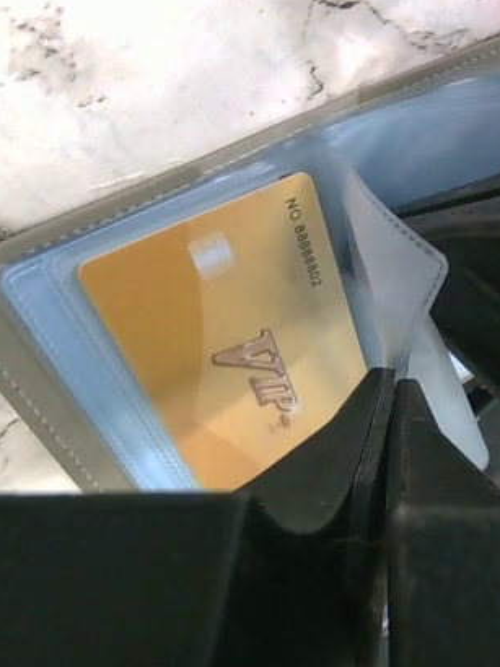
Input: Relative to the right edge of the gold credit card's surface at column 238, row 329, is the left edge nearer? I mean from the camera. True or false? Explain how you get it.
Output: Normal (right, down, forward): (0.31, 0.37, -0.88)
Result: true
